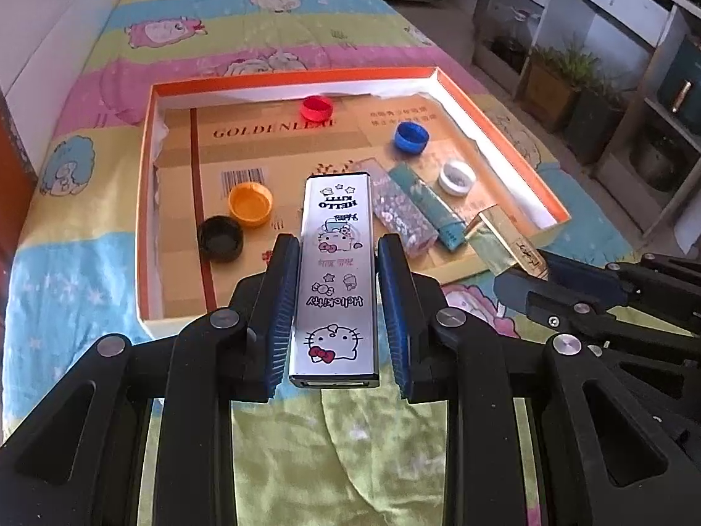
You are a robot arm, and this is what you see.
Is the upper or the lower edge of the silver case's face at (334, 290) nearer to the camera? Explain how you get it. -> Normal (right, down, forward): x=-0.06, y=-0.54, z=-0.84
Result: lower
